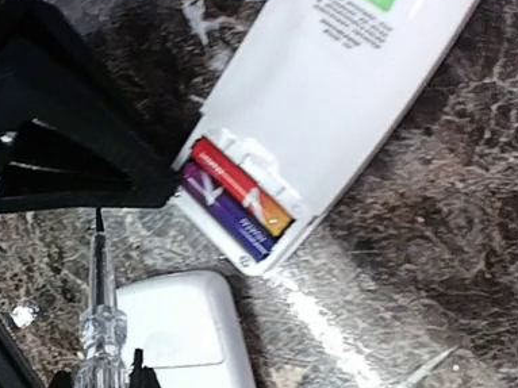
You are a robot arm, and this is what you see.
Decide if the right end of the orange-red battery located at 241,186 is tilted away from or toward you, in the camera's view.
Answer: Toward.
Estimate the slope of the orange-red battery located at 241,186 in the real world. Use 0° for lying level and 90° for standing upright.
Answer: 0 deg.
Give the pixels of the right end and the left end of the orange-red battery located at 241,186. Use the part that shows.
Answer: 285,229 and 195,144
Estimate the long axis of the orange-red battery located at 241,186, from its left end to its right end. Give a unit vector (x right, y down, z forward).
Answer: (0.72, 0.67, -0.19)
